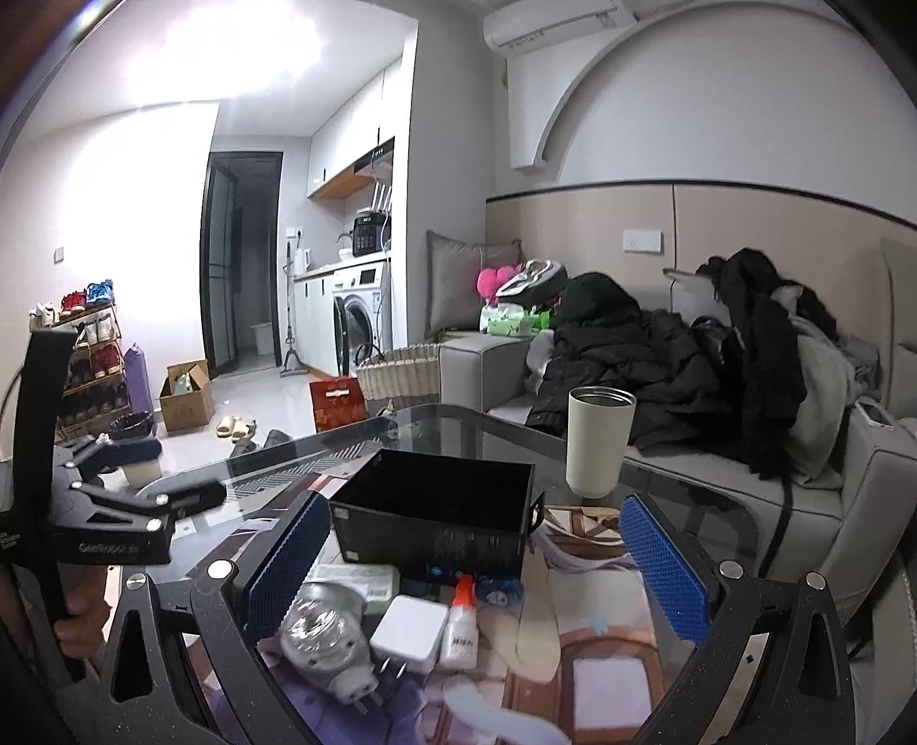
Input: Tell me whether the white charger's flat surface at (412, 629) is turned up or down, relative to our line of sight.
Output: Up
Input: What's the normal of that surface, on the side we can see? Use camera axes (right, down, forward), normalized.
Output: [0.01, -0.97, -0.23]
